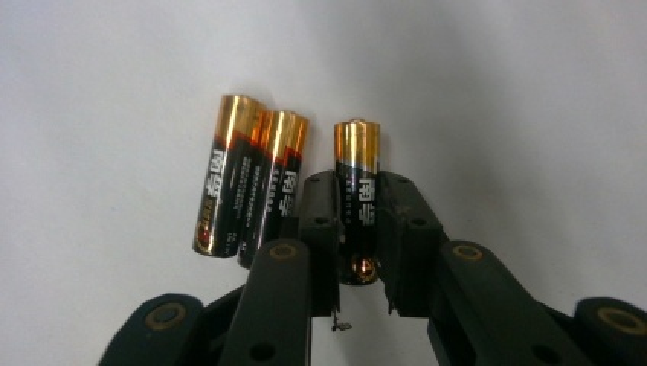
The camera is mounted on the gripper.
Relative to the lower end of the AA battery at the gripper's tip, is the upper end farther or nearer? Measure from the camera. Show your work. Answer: Ends: upper [355, 119]; lower [358, 284]
Axis, lower to upper (right, down, forward): x=-0.03, y=-0.99, z=-0.10
Result: nearer
